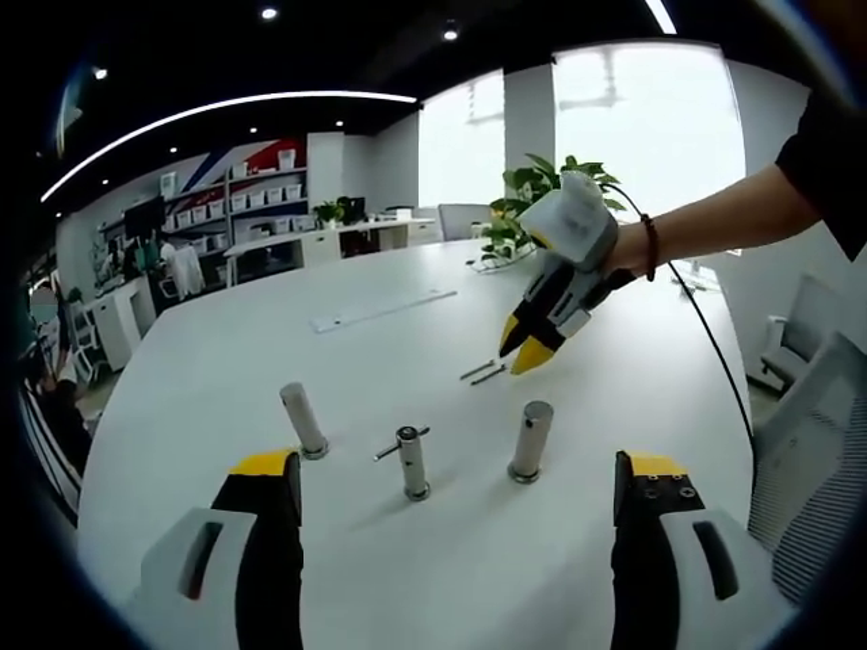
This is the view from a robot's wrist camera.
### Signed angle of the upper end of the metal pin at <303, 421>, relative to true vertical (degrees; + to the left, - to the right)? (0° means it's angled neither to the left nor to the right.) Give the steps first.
Ends: upper <288, 384>; lower <320, 458>
Axis, lower to upper (right, down, forward): x=-0.07, y=-0.92, z=-0.39
Up: x=-0.03, y=-0.91, z=-0.40
Result: 2

